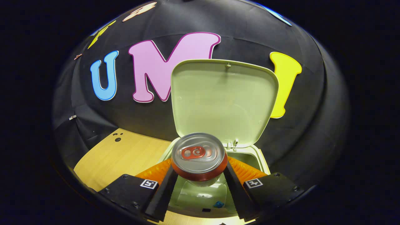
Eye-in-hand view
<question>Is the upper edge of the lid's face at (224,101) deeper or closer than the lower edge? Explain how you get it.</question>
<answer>Normal (right, down, forward): x=-0.19, y=0.40, z=-0.90
Result: Closer</answer>
